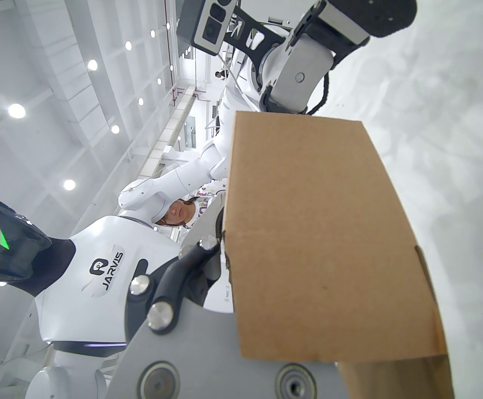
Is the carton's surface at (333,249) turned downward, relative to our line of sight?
No.
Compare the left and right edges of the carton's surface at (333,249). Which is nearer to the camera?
The left edge.
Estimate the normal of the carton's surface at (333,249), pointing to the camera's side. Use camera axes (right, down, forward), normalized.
x=0.09, y=-0.48, z=-0.87
